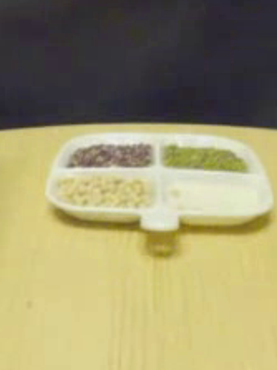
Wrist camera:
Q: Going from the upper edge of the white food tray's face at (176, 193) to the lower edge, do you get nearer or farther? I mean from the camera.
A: Nearer.
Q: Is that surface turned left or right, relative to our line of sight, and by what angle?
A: 0 deg.
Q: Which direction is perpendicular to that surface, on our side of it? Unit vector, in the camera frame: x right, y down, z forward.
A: x=-0.05, y=-0.90, z=-0.44
